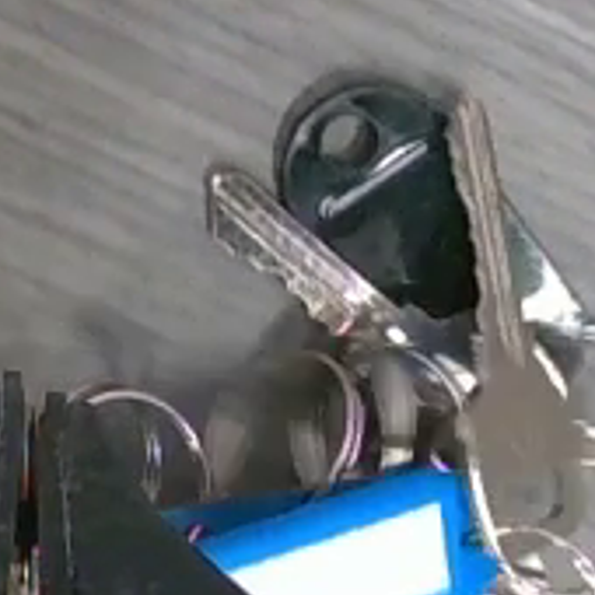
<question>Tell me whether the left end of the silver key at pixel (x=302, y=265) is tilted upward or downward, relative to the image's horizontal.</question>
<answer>Up</answer>
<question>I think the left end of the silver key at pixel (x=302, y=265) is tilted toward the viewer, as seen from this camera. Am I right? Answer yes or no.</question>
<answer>Yes</answer>
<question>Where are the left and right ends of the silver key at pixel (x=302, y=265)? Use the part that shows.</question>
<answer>(x=200, y=182) and (x=406, y=350)</answer>
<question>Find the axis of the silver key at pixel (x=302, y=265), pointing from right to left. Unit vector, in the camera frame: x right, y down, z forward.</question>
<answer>x=-0.74, y=-0.60, z=-0.31</answer>
